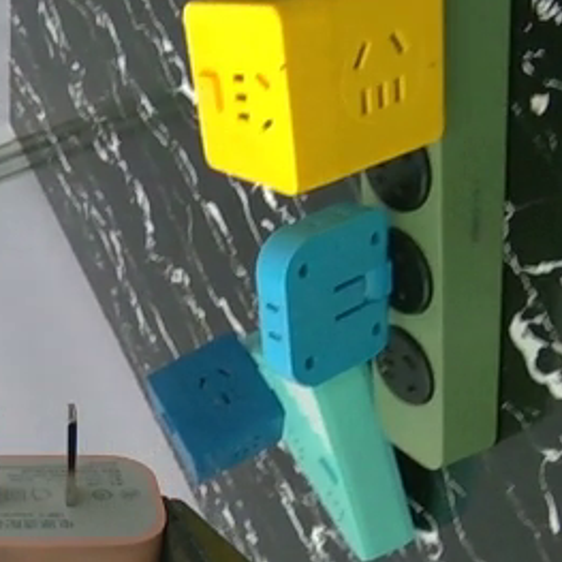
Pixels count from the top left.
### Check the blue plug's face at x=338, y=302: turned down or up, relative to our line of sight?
Down

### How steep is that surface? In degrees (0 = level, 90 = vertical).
82 degrees

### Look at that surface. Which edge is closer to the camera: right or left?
The left edge

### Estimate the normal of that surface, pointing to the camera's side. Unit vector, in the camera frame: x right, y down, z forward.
[0.65, 0.28, -0.70]

